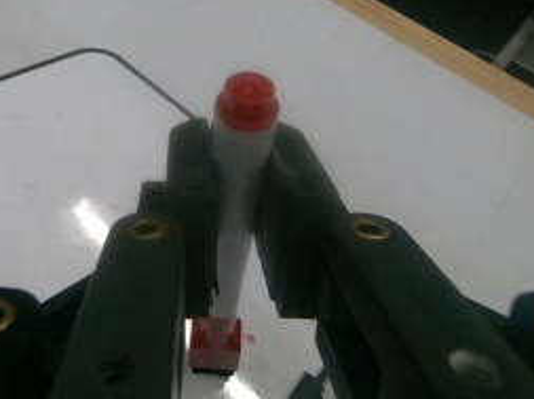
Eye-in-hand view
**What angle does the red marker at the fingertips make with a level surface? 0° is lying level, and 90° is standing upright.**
74 degrees

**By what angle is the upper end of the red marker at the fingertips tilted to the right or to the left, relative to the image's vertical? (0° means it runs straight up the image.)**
right by 6 degrees

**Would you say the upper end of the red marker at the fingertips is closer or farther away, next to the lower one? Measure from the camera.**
closer

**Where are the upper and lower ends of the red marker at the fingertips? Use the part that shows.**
(251,72) and (218,372)

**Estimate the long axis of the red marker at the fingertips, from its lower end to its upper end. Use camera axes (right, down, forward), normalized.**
[0.13, -0.79, -0.60]

